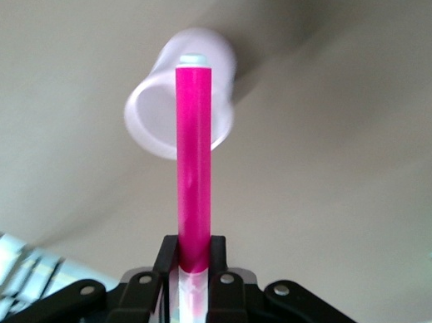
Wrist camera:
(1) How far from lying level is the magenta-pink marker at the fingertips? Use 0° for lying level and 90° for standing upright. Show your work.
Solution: Ends: upper x=194, y=54; lower x=194, y=272
Axis, lower to upper (right, down, forward): [0.02, -0.92, -0.38]
Up: [-0.09, 0.71, -0.70]
Result: 23°
